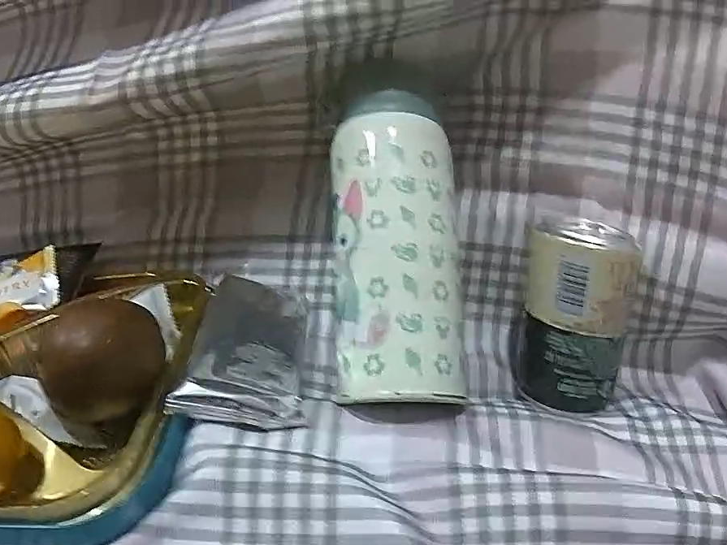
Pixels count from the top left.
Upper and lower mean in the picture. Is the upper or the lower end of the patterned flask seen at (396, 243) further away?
The upper end
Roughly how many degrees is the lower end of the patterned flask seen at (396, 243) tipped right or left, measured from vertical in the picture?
0 degrees
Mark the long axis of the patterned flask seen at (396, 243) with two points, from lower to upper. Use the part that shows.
(395, 403) and (393, 86)
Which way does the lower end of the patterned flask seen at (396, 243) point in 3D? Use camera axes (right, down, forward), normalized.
(-0.02, 0.96, -0.28)
